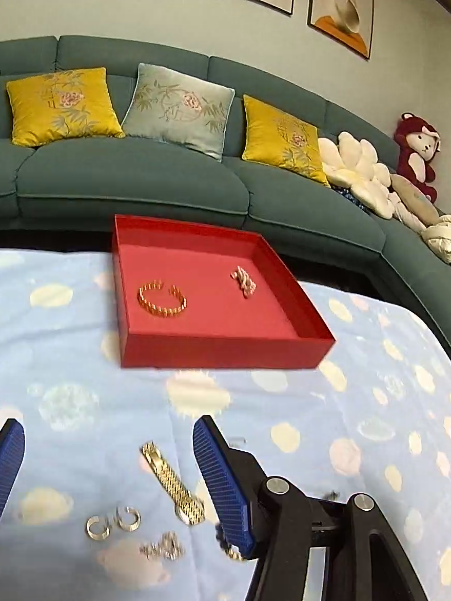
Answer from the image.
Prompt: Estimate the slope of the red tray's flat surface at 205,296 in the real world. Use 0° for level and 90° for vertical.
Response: 0 degrees

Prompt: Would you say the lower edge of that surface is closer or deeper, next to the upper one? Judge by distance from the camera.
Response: closer

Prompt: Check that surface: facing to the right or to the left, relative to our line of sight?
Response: to the right

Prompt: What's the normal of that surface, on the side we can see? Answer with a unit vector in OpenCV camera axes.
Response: x=0.33, y=-0.76, z=-0.56

